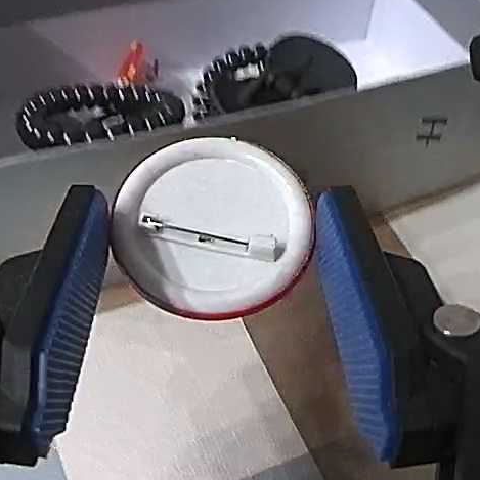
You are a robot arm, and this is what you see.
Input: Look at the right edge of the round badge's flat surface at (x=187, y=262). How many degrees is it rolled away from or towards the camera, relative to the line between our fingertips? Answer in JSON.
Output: {"direction": "towards", "degrees": 1}
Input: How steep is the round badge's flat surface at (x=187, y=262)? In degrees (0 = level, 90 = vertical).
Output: 15°
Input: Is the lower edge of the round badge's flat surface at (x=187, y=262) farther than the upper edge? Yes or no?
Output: No
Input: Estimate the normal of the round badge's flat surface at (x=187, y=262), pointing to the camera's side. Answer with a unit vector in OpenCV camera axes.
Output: (0.03, -0.36, -0.93)
